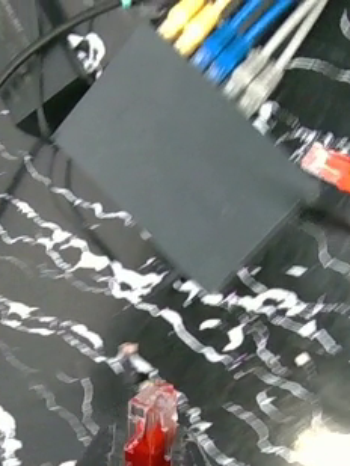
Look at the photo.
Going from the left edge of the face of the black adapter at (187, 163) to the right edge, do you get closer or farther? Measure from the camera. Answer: closer
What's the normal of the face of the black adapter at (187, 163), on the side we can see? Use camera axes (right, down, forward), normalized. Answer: x=-0.27, y=-0.11, z=-0.96
